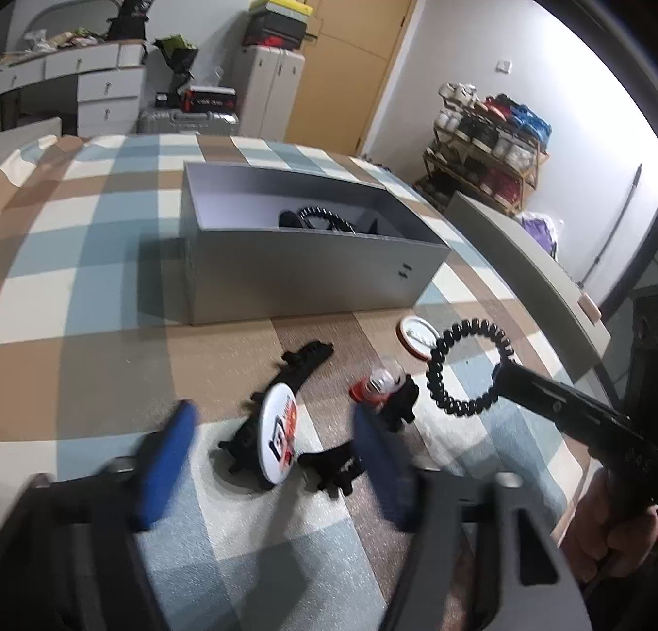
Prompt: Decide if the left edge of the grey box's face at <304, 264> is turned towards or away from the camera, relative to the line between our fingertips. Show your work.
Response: Normal (right, down, forward): (0.41, 0.73, -0.55)
Line between the fingertips: (0.98, 0.01, 0.20)
Result: Towards the camera.

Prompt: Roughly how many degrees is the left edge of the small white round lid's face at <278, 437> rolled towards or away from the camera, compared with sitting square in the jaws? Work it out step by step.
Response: Normal (right, down, forward): (0.95, -0.13, -0.28)
Line between the fingertips: (0.98, 0.01, 0.20)
Result: 61° towards the camera.

